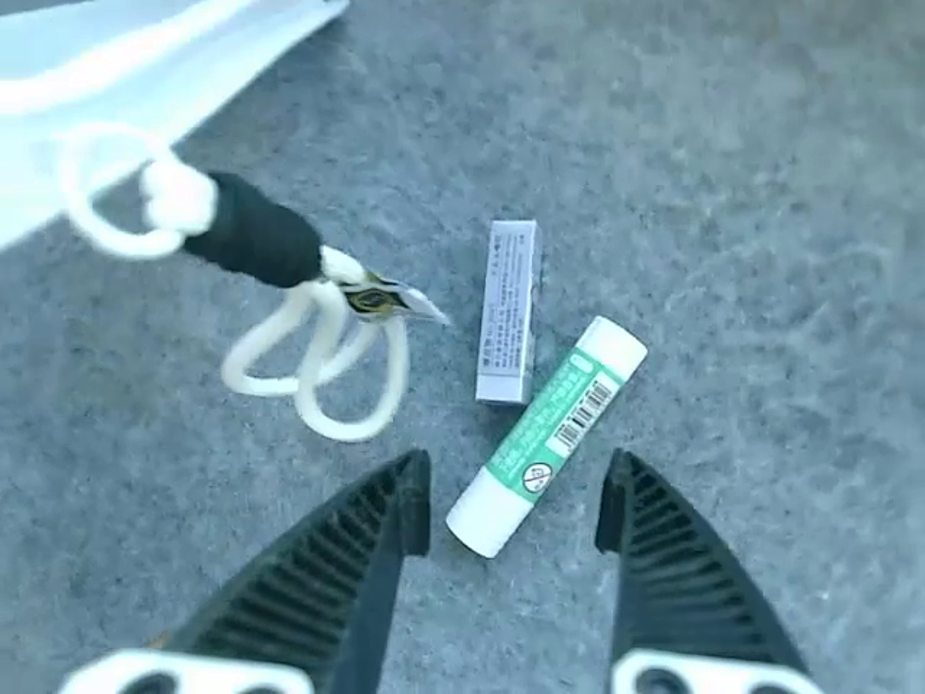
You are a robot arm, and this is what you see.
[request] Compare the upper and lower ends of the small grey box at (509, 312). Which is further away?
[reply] the upper end
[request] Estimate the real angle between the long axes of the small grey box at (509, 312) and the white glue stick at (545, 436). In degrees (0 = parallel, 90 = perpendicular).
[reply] 33 deg
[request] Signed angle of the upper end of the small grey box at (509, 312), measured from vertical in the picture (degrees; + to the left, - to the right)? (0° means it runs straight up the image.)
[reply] -4
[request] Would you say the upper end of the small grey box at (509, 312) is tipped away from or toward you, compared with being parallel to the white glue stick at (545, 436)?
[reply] away from me
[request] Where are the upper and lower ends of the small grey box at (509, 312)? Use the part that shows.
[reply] (515, 219) and (502, 403)
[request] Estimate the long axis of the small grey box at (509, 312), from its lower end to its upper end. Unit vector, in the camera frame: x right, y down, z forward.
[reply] [0.08, -0.98, 0.16]
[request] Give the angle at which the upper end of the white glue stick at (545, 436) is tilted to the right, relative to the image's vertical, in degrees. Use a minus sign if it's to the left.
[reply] 35
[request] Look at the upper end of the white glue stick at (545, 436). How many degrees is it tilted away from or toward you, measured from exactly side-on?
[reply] toward me by 6 deg
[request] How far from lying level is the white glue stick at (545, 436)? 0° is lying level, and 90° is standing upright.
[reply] 4 deg
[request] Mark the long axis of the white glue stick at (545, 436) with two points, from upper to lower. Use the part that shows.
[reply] (622, 327) and (466, 547)
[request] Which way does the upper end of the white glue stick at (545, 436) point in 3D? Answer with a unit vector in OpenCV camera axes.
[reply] [0.57, -0.82, -0.06]
